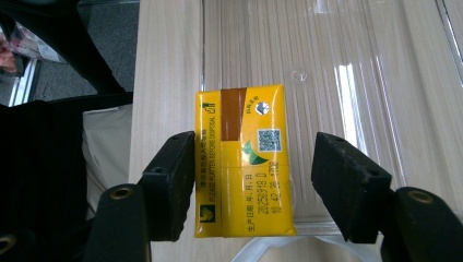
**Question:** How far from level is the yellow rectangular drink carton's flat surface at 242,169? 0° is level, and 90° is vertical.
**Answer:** 2°

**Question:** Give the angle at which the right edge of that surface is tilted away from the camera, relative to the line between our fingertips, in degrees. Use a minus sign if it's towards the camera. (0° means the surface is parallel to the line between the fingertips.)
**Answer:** -7

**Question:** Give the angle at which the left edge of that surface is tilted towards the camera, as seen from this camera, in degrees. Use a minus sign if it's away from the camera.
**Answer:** -4

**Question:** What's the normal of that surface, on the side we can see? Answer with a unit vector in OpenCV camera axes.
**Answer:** [-0.12, -0.25, -0.96]

